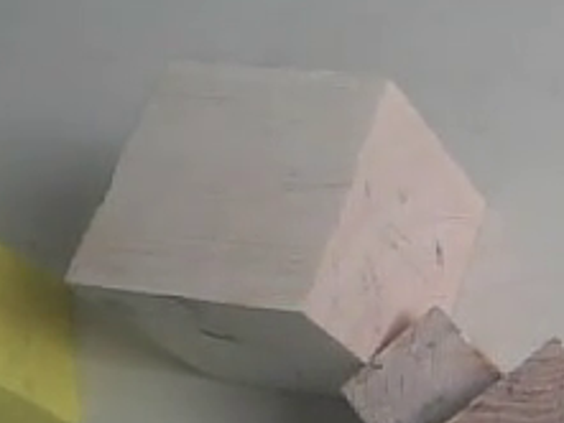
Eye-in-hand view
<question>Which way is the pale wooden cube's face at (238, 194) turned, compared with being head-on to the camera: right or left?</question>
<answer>Left</answer>
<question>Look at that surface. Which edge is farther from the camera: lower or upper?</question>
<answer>The upper edge</answer>
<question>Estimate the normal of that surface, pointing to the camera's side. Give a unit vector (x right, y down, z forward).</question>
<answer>[-0.50, -0.48, -0.72]</answer>
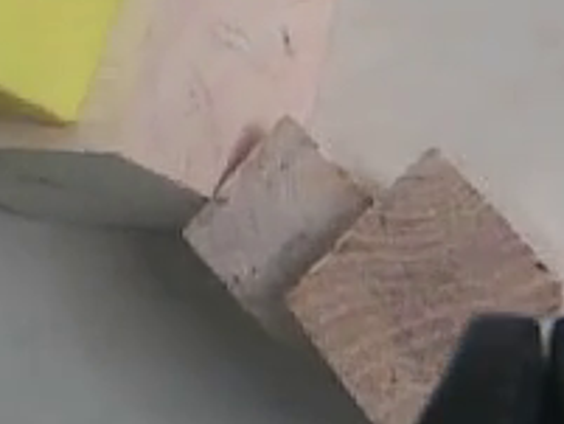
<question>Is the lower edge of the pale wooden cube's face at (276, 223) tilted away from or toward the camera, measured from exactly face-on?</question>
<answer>Toward the camera</answer>
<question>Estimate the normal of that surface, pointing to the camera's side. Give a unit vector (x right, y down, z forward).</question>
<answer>[-0.50, -0.25, -0.83]</answer>
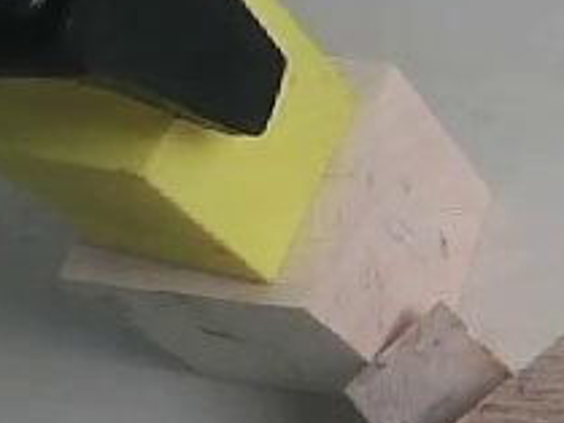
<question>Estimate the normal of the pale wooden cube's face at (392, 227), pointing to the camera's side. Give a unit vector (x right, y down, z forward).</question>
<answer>[0.82, 0.08, -0.57]</answer>
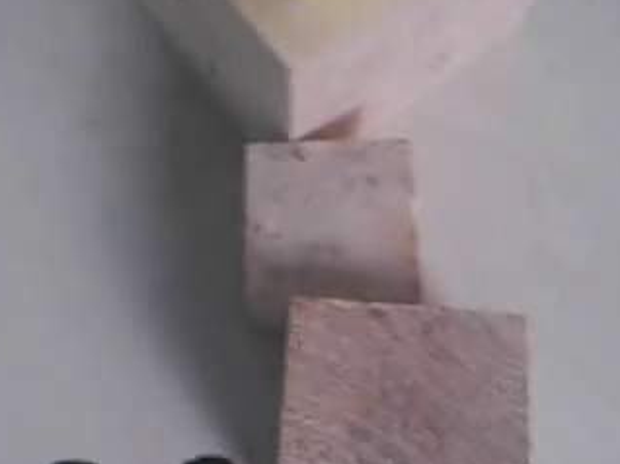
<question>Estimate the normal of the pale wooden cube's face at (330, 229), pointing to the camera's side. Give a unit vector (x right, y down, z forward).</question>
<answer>[0.01, -0.28, -0.96]</answer>
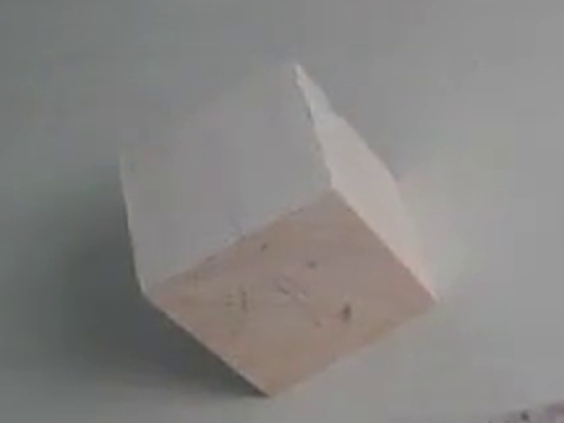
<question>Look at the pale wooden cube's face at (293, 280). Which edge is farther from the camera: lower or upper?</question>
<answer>The lower edge</answer>
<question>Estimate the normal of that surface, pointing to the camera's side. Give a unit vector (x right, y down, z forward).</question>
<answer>[0.18, 0.66, -0.73]</answer>
